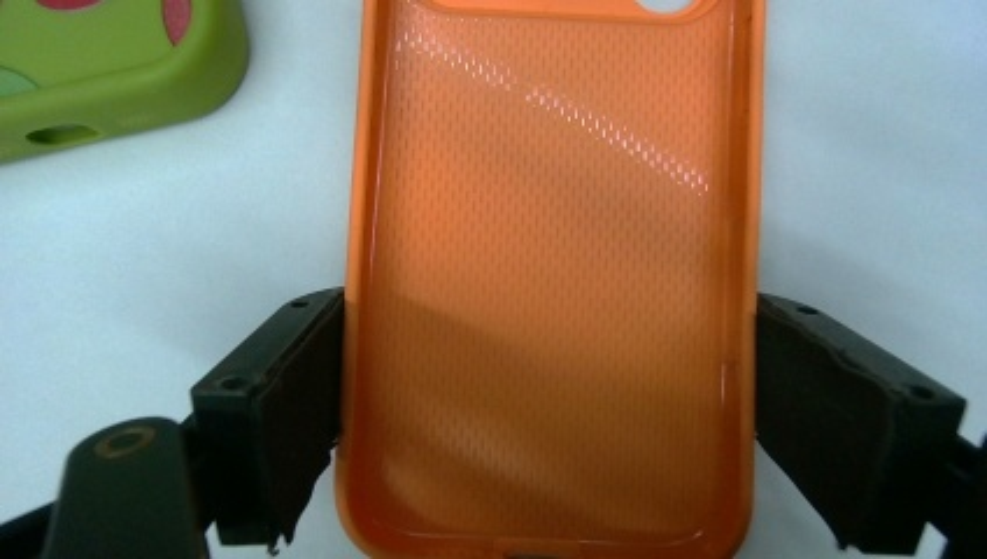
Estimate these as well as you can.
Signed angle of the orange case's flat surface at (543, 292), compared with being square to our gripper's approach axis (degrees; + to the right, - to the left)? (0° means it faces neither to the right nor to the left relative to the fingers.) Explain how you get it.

Normal (right, down, forward): [-0.02, -0.07, -1.00]
Fingers: [0.00, -0.31, 0.95]
Result: -1

